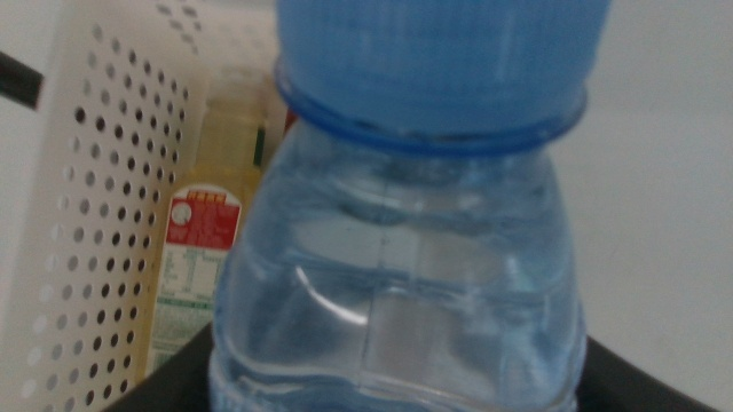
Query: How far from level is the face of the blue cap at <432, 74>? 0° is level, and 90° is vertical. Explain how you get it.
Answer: Normal (right, down, forward): x=0.37, y=0.32, z=-0.87
Up: x=-0.12, y=-0.18, z=-0.98
Result: 42 degrees.
